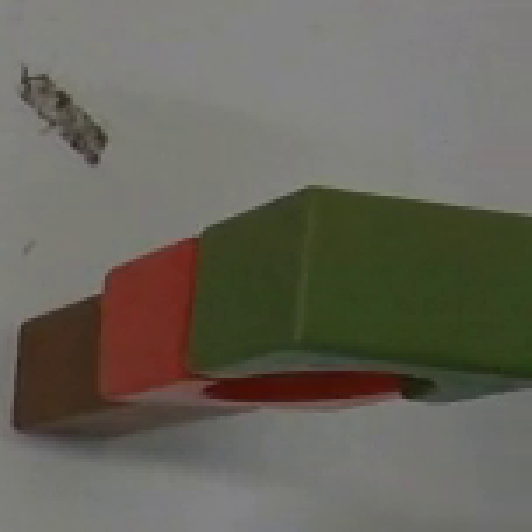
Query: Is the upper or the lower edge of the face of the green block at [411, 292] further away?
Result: Upper
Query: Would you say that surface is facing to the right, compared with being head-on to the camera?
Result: Yes
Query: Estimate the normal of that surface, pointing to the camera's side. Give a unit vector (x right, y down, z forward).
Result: x=0.60, y=-0.16, z=-0.79
